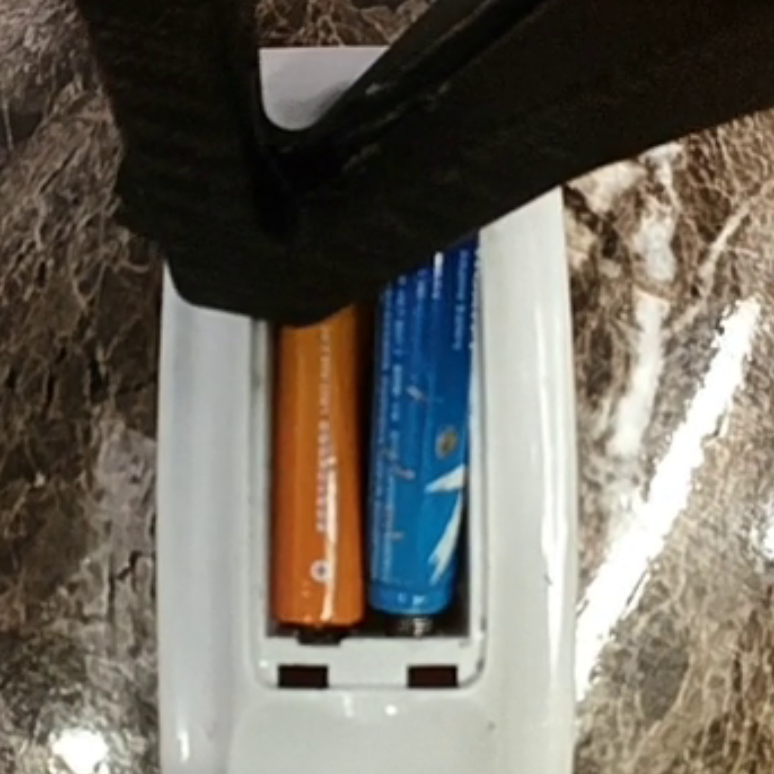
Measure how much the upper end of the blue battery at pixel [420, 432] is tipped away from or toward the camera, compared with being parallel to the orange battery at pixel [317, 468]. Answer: 5° toward.
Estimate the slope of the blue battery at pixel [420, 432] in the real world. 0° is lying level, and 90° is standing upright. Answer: 4°.
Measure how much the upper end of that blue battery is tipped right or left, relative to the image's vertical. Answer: 4° right.
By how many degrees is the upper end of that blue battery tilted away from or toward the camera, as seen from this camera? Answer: 3° away.
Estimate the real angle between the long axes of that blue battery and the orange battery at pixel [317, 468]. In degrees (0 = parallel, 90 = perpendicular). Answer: 6°.
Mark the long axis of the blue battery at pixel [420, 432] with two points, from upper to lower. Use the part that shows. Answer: [433, 235] and [405, 629]
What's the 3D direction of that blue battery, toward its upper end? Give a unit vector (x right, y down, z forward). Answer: (0.07, -0.99, 0.10)
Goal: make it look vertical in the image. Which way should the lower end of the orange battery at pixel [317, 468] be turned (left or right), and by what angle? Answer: Turn it 1° right.
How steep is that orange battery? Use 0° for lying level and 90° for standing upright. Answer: 1°.
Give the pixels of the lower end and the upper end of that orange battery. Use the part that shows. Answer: [315, 628] and [320, 309]
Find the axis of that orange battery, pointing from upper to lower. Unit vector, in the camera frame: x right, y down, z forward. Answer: (0.00, 0.98, -0.19)
